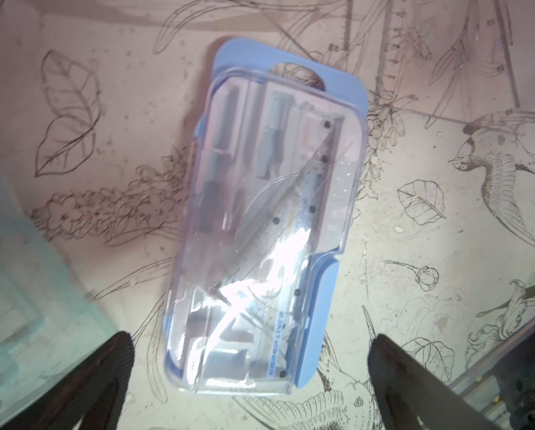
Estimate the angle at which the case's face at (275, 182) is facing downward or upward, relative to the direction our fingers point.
up by 18°

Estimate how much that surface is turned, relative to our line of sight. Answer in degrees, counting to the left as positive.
-12

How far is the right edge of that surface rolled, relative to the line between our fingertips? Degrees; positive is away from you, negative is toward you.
6

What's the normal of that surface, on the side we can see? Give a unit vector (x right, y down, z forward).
x=0.17, y=0.16, z=-0.97

